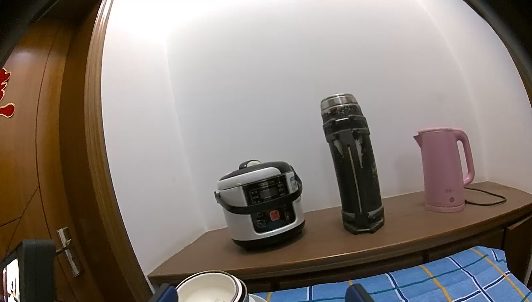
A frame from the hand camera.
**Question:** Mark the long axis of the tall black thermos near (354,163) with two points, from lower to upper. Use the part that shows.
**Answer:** (365,233) and (333,94)

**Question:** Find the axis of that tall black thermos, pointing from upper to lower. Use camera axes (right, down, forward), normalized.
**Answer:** x=0.27, y=0.96, z=-0.11

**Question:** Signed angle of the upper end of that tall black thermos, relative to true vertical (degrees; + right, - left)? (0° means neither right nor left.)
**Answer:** -2

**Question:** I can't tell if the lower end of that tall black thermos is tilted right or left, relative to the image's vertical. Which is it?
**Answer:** right

